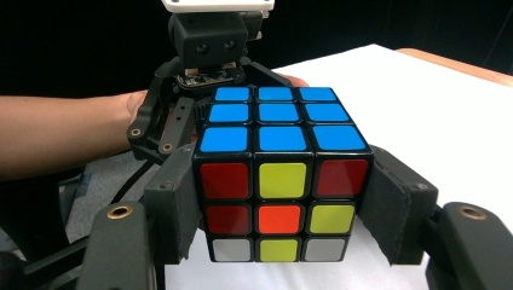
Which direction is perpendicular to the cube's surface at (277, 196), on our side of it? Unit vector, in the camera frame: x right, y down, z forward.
(0.04, 0.59, -0.81)
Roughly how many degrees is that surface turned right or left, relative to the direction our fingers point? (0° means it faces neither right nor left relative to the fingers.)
right by 2°
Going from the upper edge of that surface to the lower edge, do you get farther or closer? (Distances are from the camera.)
farther
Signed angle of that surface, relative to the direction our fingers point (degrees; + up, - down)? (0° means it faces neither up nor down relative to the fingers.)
-18
